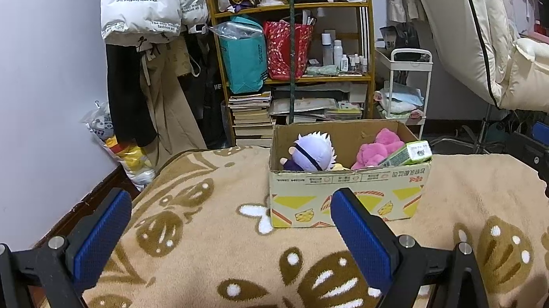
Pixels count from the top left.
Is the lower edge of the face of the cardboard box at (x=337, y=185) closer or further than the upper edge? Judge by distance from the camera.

Further

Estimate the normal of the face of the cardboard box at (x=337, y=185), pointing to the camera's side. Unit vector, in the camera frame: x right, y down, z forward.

(-0.04, 0.56, -0.83)

